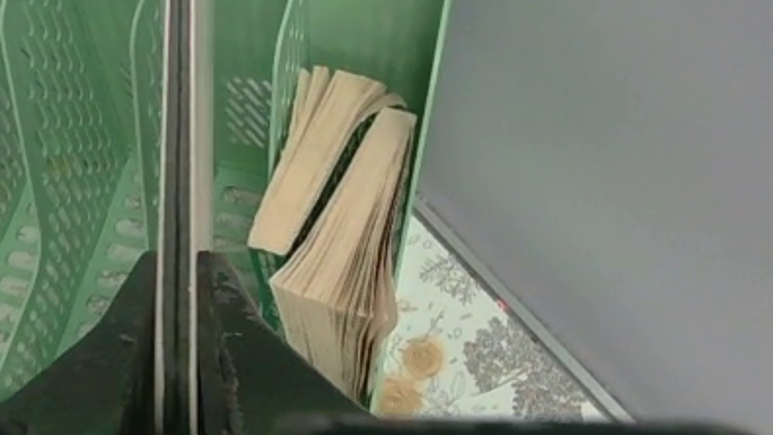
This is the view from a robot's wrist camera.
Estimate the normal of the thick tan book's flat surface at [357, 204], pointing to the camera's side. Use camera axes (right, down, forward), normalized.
x=0.12, y=-0.46, z=-0.88
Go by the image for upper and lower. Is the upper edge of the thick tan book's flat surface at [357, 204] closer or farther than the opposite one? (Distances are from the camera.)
Farther.
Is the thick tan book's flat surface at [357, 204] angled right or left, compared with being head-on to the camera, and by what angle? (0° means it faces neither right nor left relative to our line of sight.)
6° right.
